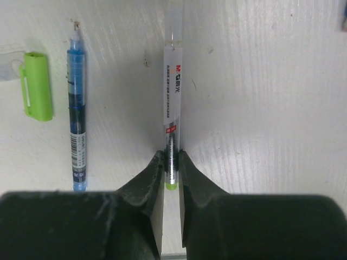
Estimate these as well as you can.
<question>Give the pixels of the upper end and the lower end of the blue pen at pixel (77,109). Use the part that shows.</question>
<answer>(76,22) and (78,191)</answer>
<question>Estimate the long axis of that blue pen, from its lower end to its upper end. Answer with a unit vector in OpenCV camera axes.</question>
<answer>(0.20, -0.87, -0.46)</answer>
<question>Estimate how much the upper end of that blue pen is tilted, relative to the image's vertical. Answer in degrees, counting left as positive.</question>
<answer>1</answer>
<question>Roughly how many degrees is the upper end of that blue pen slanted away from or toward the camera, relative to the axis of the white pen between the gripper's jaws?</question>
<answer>toward by 9 degrees</answer>
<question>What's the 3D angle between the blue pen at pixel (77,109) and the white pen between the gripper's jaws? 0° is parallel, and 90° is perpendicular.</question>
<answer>12 degrees</answer>
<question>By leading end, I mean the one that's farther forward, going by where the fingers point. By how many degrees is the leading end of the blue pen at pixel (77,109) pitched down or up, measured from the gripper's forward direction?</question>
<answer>up by 68 degrees</answer>
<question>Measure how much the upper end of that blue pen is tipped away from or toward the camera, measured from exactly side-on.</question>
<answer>toward by 28 degrees</answer>
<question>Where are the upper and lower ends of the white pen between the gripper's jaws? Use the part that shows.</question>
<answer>(173,0) and (171,189)</answer>
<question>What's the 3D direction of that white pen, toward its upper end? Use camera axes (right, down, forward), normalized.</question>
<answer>(0.01, -0.92, -0.39)</answer>
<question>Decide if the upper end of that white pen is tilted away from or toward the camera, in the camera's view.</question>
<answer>toward</answer>
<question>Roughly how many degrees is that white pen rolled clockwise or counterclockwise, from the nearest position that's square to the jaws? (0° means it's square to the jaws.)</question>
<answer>clockwise by 1 degree</answer>
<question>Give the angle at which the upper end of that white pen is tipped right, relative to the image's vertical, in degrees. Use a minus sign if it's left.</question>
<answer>1</answer>
